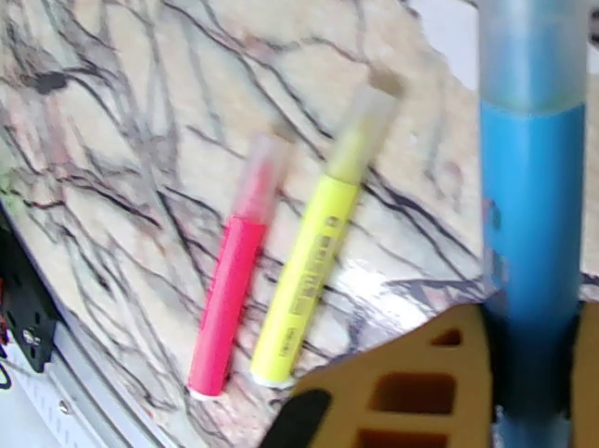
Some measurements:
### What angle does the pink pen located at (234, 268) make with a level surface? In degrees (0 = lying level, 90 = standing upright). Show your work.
Ends: upper (277, 136); lower (201, 398)
Axis, lower to upper (right, down, forward): [0.33, -0.90, -0.29]
Up: [-0.61, 0.05, -0.79]
Result: 1°

